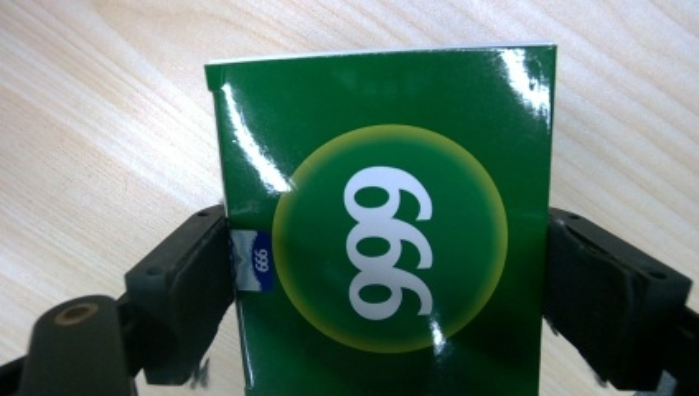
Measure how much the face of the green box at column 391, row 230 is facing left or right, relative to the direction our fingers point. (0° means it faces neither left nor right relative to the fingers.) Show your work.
Normal (right, down, forward): [-0.06, 0.21, -0.98]
Fingers: [-0.01, -0.29, 0.96]
Result: left by 4°

